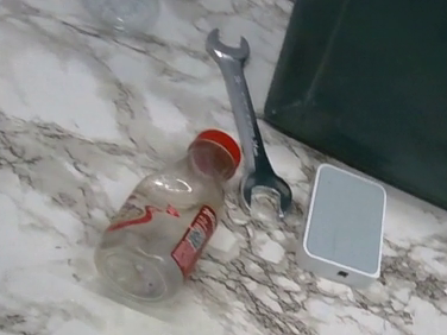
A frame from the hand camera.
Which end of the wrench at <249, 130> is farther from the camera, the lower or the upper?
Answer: Upper.
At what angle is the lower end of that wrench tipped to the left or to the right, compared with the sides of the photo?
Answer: Right by 15°.
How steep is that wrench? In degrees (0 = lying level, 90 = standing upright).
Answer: 1°.
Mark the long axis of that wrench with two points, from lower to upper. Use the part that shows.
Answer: <272, 220> and <221, 27>
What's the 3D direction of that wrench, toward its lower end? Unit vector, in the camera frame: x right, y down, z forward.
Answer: (0.16, 0.77, -0.62)
